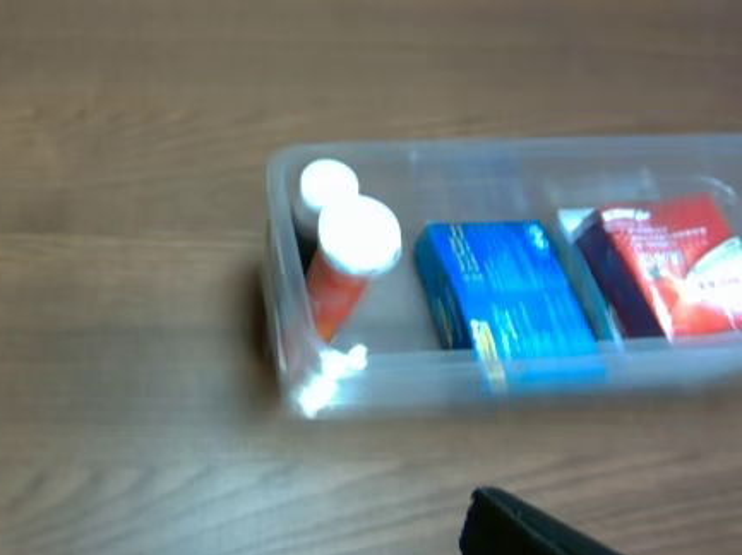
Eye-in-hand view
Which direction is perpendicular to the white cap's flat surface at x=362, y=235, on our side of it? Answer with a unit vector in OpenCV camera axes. x=0.23, y=-0.47, z=-0.85
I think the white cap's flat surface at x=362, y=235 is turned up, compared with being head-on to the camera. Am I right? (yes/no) yes
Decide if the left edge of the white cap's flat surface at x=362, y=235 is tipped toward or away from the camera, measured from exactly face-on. toward
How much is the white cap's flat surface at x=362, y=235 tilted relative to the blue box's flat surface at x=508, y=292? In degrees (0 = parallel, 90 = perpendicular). 8°
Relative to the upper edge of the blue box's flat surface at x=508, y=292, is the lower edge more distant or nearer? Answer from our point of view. nearer
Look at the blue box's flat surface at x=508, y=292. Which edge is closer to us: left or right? left
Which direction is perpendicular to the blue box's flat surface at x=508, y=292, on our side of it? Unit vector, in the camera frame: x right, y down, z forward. x=0.32, y=-0.55, z=-0.77
